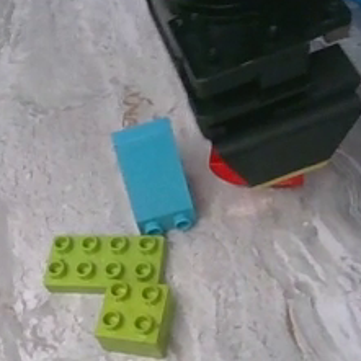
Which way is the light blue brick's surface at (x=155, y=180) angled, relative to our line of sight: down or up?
Down
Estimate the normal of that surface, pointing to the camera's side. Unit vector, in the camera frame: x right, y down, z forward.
x=0.00, y=0.16, z=-0.99
